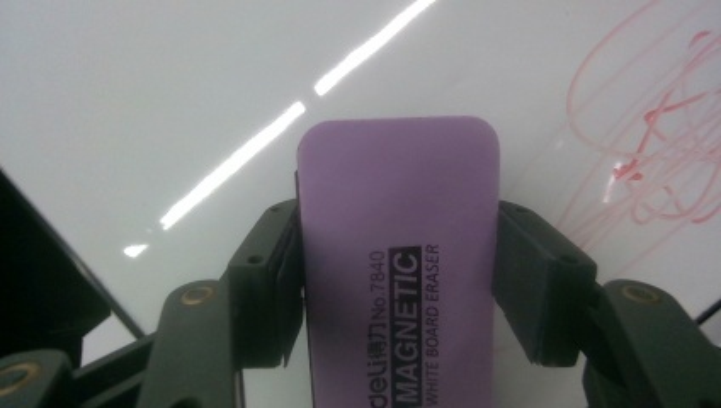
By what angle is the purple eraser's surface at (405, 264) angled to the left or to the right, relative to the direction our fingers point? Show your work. Normal (right, down, forward): (0.04, 0.05, -1.00)
Fingers: (0.00, -0.30, 0.95)
Result: To the right by 2 deg.
